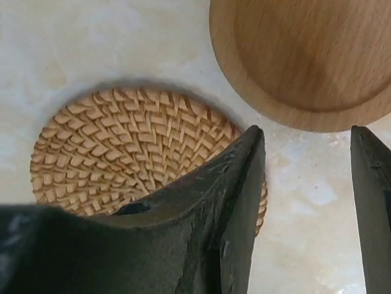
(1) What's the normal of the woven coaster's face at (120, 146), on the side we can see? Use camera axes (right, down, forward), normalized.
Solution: (-0.26, 0.51, -0.82)
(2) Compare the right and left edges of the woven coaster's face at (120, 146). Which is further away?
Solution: Left.
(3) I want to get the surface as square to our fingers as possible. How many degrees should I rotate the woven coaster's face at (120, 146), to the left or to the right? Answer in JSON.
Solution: {"turn": "none", "degrees": 0}
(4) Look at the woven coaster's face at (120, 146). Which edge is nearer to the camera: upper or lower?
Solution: Upper.
